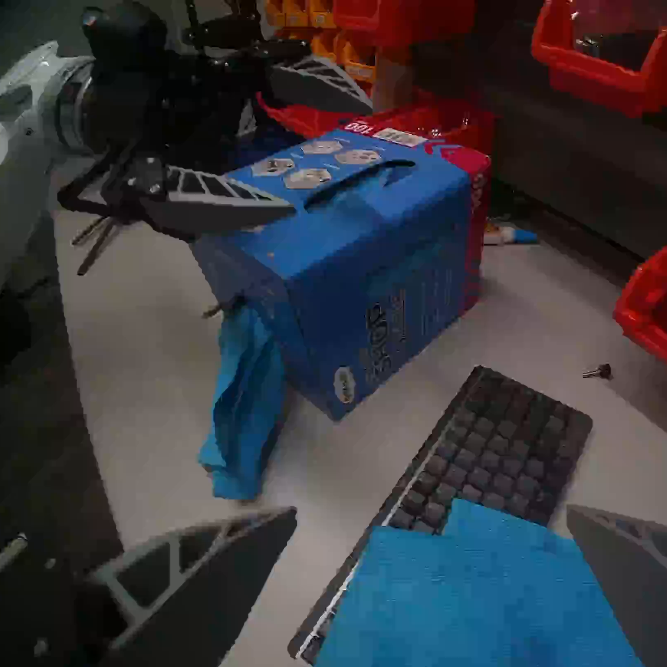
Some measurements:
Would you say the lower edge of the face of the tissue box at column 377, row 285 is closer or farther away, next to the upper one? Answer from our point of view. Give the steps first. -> Normal (right, down, forward): [0.63, 0.45, -0.63]
Result: farther away
